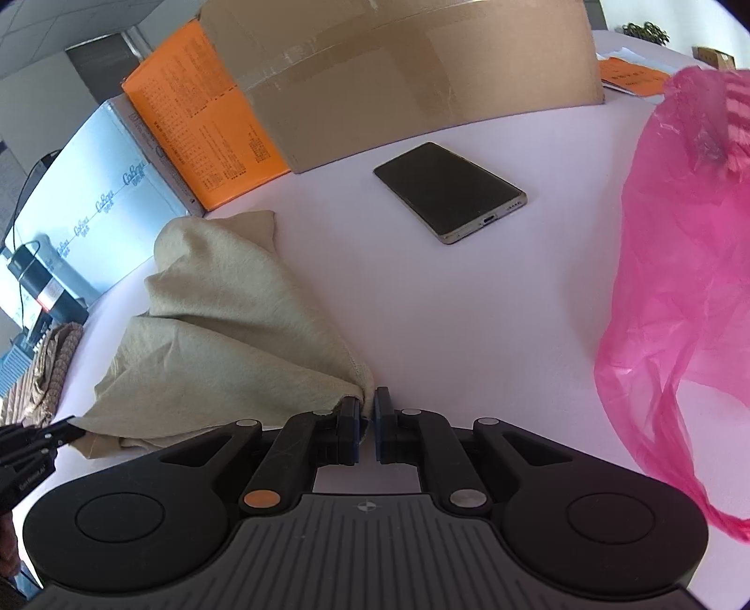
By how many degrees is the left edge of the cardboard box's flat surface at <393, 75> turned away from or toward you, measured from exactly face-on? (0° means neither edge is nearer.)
8° away
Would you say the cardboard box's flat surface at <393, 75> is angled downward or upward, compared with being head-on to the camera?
down
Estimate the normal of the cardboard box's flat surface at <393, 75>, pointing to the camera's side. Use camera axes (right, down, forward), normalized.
(-0.18, 0.77, -0.61)
